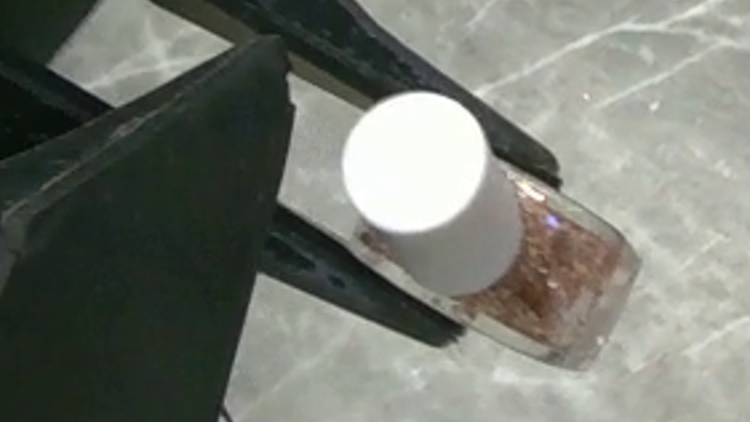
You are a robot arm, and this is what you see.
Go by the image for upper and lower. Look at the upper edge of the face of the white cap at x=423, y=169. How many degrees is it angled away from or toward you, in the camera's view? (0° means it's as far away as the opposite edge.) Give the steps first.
Normal (right, down, forward): (-0.27, -0.23, -0.93)
Result: Away from me by 16°.
